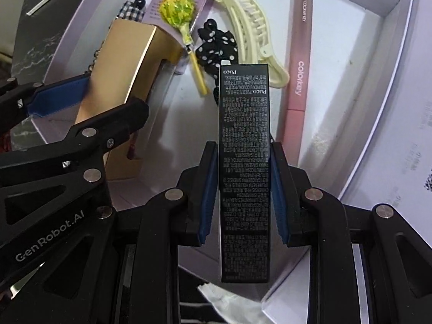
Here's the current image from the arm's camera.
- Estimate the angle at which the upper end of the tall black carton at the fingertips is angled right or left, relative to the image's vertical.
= 0 degrees
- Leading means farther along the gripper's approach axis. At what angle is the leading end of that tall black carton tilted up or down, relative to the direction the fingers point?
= up by 57 degrees
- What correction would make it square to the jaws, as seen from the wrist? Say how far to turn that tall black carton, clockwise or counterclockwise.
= 0 degrees
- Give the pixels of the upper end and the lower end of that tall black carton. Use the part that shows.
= (x=244, y=64) and (x=245, y=283)
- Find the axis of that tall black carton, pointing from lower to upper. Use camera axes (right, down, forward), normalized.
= [0.01, -1.00, -0.01]
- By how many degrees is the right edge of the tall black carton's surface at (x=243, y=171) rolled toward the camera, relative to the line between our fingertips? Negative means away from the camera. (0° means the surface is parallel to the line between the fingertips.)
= 2
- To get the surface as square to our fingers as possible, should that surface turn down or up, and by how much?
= turn it down by 32 degrees
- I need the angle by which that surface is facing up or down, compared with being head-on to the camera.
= down by 3 degrees
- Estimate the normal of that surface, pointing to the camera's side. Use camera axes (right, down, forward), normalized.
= [-0.15, 0.01, -0.99]
